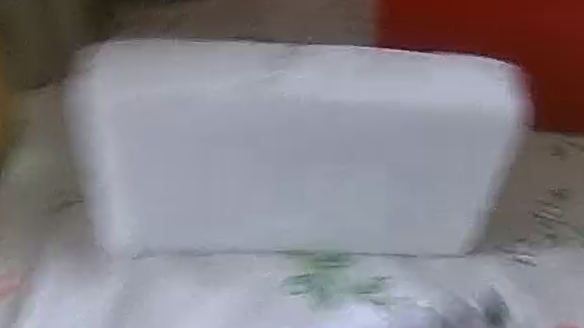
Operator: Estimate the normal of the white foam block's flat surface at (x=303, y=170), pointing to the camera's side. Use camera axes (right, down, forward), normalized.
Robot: (0.02, 0.72, -0.69)
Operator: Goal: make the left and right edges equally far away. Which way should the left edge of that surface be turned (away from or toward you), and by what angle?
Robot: Turn it 2° away from me.
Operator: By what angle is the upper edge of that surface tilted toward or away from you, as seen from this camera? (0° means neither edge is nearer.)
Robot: 47° toward.
